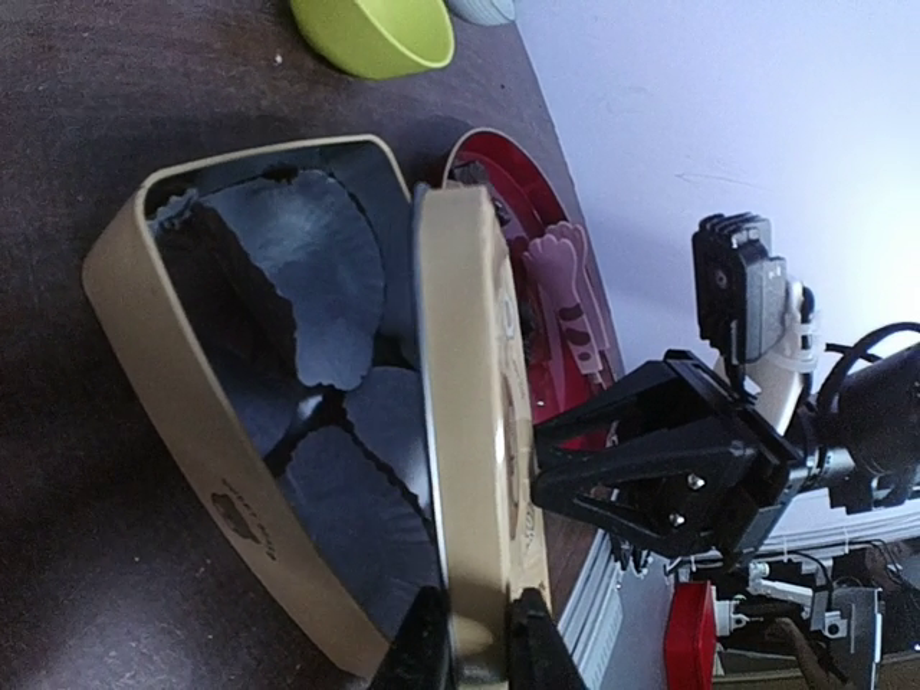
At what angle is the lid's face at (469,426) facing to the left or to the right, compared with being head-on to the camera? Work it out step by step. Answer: Normal (right, down, forward): (0.06, 0.06, -1.00)
Result: To the right by 5 degrees.
